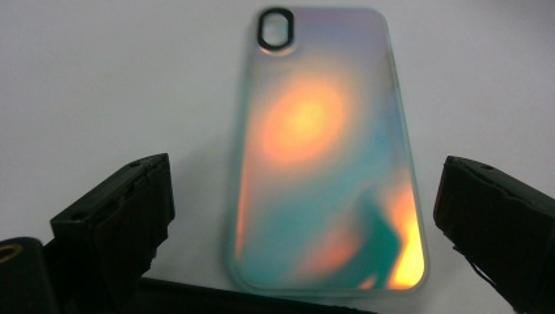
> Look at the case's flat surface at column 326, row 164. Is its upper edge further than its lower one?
Yes.
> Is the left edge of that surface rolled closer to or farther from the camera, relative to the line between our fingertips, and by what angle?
0°.
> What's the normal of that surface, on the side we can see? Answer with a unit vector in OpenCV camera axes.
x=0.01, y=-0.41, z=-0.91
